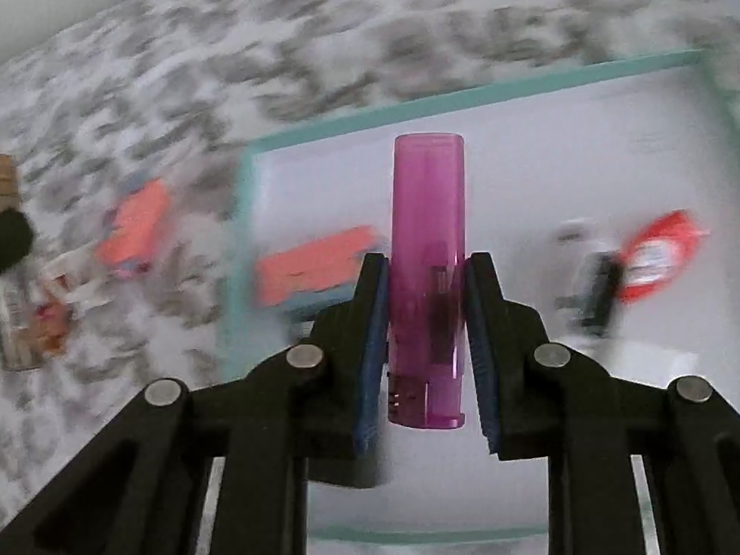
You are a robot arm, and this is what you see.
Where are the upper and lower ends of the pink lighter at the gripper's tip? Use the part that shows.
x=427, y=133 and x=421, y=428
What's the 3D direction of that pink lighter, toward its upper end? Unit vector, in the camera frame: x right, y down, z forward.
[0.03, -1.00, -0.01]
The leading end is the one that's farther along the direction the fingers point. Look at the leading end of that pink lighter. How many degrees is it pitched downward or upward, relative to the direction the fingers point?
up by 59°
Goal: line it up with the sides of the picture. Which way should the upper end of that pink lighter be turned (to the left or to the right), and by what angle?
turn it left by 1°
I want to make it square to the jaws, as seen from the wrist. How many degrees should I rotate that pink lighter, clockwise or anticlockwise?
turn it anticlockwise by 1°
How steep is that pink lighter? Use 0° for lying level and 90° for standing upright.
15°
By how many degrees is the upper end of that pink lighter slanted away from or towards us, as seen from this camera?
towards by 1°
